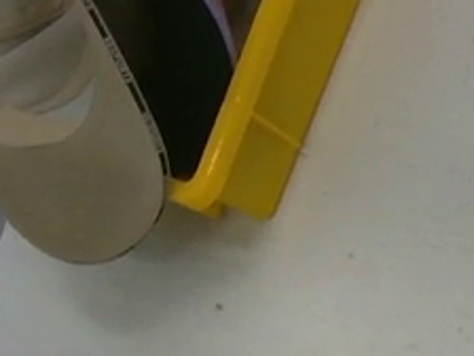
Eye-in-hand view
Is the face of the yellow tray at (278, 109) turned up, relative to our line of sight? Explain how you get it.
Normal (right, down, forward): [0.69, 0.26, -0.67]
Result: no
